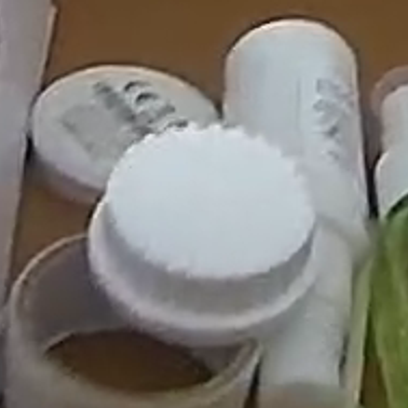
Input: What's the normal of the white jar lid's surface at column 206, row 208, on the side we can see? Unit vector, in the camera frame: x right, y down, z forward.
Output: x=0.08, y=-0.65, z=-0.76
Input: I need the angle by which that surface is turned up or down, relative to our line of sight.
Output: 40° up
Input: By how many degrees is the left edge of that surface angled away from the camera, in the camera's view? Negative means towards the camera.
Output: -6
